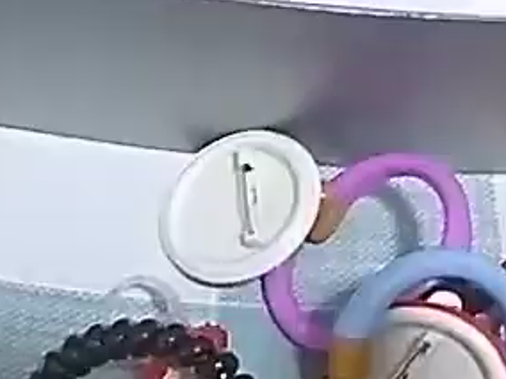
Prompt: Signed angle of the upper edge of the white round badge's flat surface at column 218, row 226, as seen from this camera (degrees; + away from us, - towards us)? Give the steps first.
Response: Normal (right, down, forward): [-0.45, -0.44, -0.78]
Result: 28

